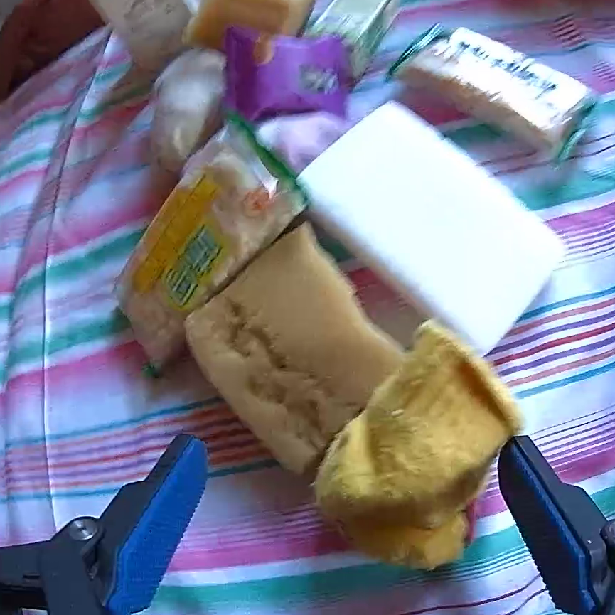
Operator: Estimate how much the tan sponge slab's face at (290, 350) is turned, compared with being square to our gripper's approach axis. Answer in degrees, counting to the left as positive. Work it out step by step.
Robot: Normal (right, down, forward): (-0.26, -0.16, -0.95)
Fingers: (0.10, -0.23, 0.97)
Result: 10
